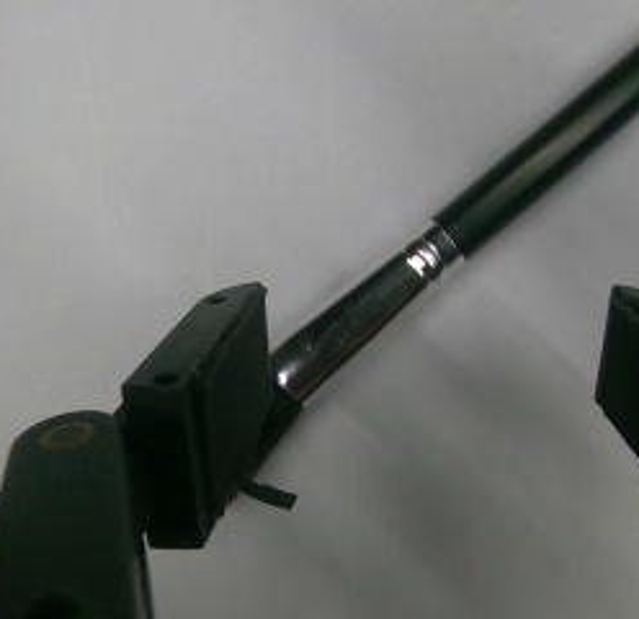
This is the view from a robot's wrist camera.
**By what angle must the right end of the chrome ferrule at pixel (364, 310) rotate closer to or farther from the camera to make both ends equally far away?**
Turn it farther from the camera by 2°

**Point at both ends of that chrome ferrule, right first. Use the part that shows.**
(449, 237) and (279, 385)

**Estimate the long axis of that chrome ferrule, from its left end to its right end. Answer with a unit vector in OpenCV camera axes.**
[0.75, -0.66, -0.09]

